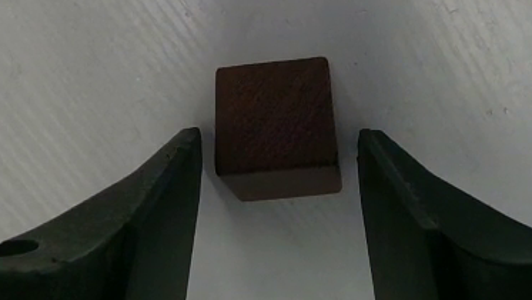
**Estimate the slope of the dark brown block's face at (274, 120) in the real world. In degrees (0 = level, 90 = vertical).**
41°

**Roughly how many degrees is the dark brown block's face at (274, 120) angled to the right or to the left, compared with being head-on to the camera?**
5° to the left

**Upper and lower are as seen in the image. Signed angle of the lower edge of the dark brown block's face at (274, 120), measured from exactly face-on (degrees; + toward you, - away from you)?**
17

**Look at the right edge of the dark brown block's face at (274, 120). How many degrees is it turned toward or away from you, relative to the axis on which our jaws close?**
4° toward me

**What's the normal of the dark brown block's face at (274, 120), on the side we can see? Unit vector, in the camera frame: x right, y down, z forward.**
x=-0.10, y=-0.24, z=-0.97

